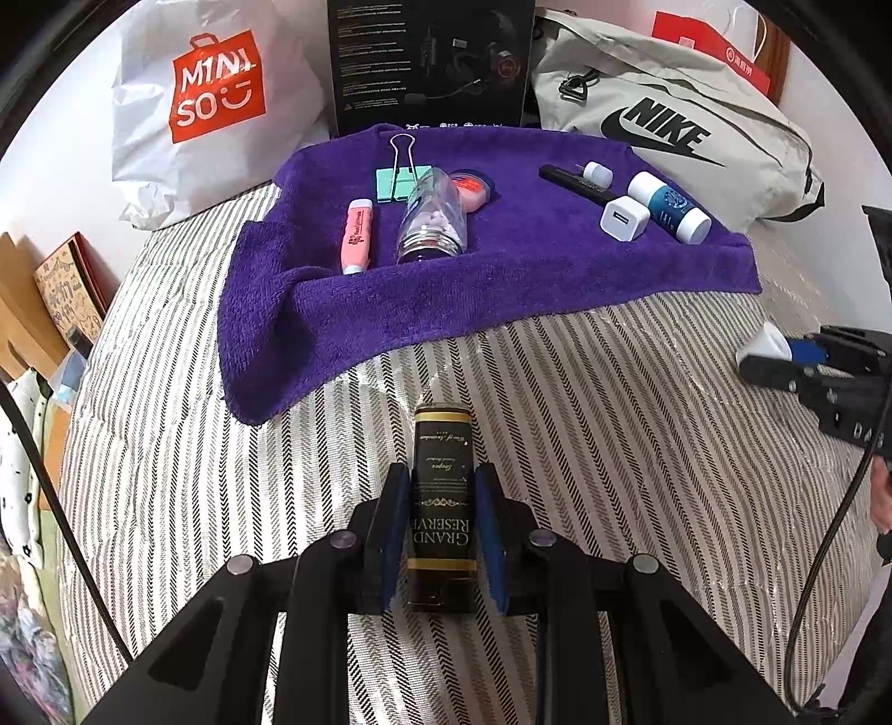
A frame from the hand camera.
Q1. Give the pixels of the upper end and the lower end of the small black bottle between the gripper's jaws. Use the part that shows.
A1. (x=442, y=400) and (x=441, y=613)

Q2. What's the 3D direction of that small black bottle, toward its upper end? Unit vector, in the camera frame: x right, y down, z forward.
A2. [0.00, -0.85, 0.52]

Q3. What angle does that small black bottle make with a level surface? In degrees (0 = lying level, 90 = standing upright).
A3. 4 degrees

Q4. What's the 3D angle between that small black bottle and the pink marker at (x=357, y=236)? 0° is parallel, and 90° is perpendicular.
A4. 7 degrees

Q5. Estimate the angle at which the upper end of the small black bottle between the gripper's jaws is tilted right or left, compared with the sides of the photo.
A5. 0 degrees

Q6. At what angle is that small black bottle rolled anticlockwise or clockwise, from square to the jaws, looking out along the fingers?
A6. 1 degree clockwise

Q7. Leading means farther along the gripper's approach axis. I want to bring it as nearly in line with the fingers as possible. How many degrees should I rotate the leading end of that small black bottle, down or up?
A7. turn it 47 degrees down

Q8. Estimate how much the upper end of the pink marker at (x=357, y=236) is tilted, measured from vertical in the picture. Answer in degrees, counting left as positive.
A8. -7

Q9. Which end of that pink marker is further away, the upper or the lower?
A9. upper

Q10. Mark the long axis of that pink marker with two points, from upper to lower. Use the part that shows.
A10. (x=362, y=198) and (x=353, y=274)

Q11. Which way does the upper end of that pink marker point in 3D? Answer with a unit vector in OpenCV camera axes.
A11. [-0.12, -0.83, 0.54]

